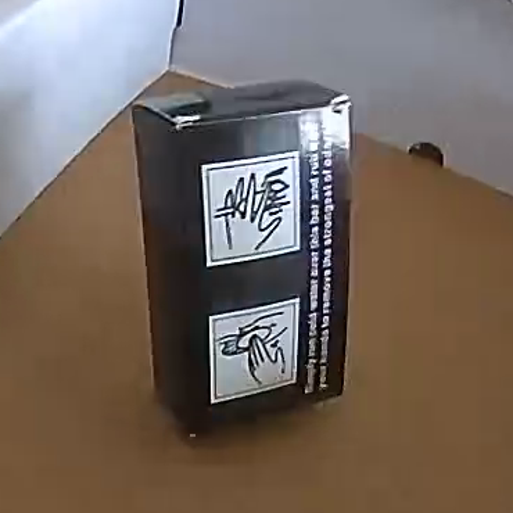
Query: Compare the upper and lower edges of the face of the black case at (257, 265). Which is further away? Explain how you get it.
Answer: Normal (right, down, forward): [0.50, 0.38, -0.78]
Result: Lower.
